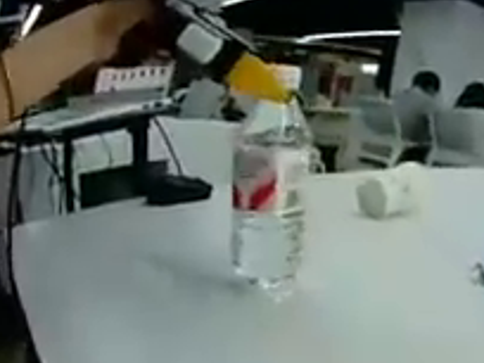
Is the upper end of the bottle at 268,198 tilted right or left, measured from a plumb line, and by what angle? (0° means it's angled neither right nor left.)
right by 1 degree
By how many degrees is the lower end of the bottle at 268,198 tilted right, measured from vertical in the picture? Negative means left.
-4
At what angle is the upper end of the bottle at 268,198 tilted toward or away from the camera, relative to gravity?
away by 1 degree
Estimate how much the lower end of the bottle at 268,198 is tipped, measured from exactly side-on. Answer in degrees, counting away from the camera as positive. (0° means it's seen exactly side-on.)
11
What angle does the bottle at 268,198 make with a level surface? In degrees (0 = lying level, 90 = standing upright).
89 degrees
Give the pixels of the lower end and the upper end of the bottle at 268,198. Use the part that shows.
264,298 and 277,100
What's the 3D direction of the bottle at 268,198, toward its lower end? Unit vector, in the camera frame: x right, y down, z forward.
[-0.03, 0.99, 0.16]
